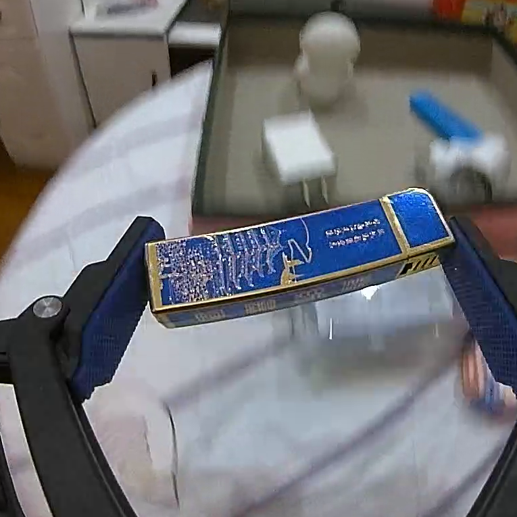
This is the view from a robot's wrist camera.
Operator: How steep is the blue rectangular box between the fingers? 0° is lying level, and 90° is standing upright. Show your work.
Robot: Ends: right (446, 217); left (147, 290)
Axis, left to right (right, down, forward): [0.97, -0.22, 0.12]
Up: [0.00, -0.51, -0.86]
Result: 0 degrees
